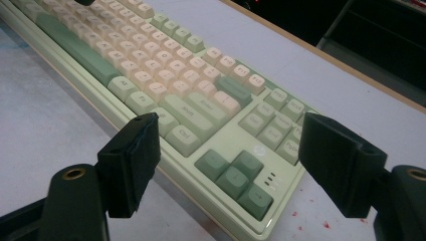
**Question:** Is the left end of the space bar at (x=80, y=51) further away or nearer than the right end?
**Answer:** further away

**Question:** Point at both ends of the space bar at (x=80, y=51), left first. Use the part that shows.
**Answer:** (x=38, y=16) and (x=114, y=80)

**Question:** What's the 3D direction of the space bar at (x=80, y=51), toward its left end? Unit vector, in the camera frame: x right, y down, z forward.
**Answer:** [-0.76, -0.59, 0.29]

